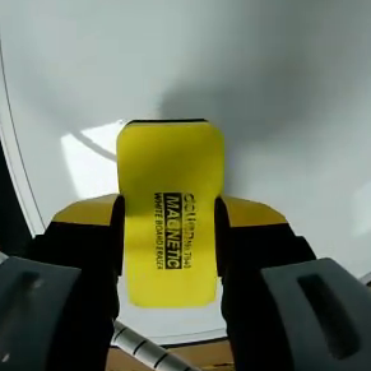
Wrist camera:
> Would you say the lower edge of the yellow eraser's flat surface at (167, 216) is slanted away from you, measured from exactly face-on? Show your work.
Normal (right, down, forward): x=0.10, y=0.29, z=-0.95
Result: Yes
